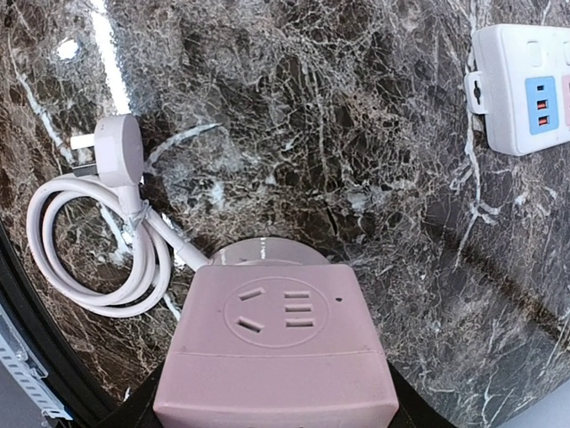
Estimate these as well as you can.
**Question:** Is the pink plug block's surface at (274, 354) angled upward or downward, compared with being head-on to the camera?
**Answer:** Up

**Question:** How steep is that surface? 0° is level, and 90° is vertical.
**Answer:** 83 deg

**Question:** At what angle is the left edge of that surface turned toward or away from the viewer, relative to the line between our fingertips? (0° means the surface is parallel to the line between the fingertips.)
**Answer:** 0 deg

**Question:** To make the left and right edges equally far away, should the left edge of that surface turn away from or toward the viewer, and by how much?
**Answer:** Turn it toward the viewer by 1 deg

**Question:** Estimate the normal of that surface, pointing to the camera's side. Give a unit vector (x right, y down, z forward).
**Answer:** (0.00, -0.90, -0.43)

